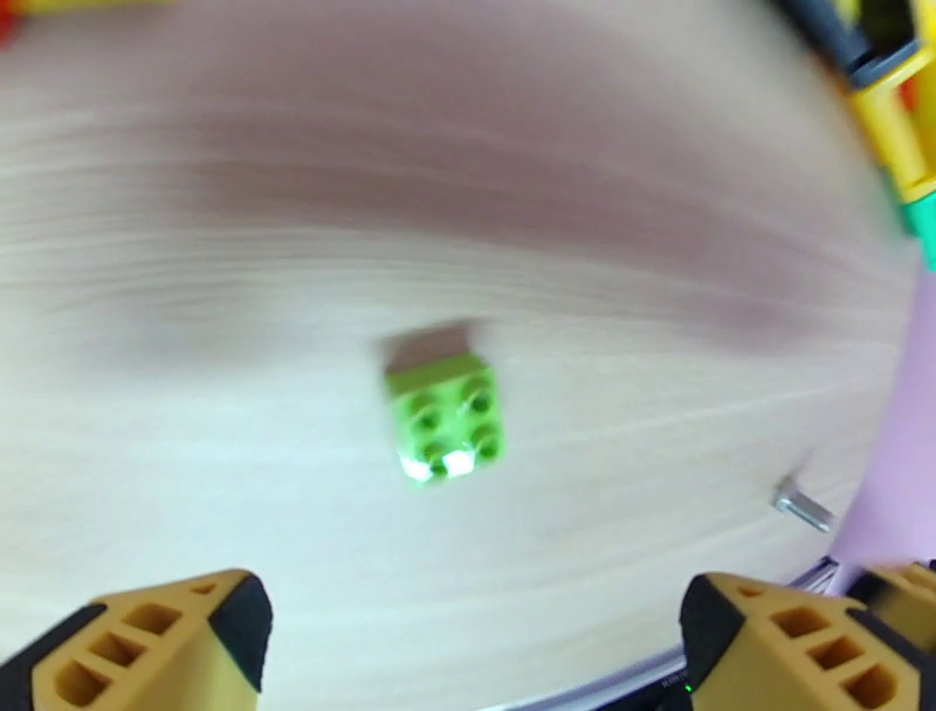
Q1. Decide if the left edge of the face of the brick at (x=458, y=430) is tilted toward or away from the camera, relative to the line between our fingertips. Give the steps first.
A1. Normal (right, down, forward): x=0.39, y=0.15, z=-0.91
Line between the fingertips: x=1.00, y=0.00, z=0.00
Result: Toward.

